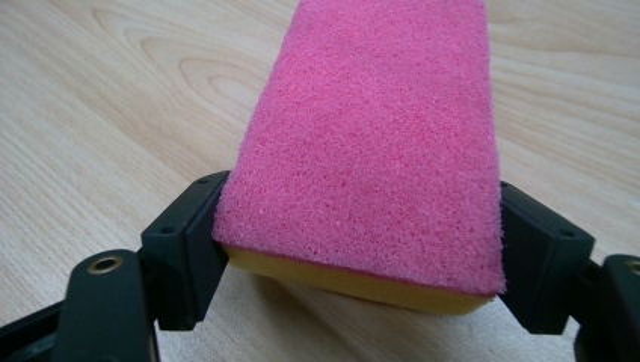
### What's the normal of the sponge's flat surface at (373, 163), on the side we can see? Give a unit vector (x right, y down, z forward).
(-0.03, -0.46, -0.89)

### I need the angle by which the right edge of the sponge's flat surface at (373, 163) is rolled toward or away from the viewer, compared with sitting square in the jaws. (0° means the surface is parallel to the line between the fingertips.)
toward by 2°

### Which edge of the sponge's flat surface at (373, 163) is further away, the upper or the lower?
upper

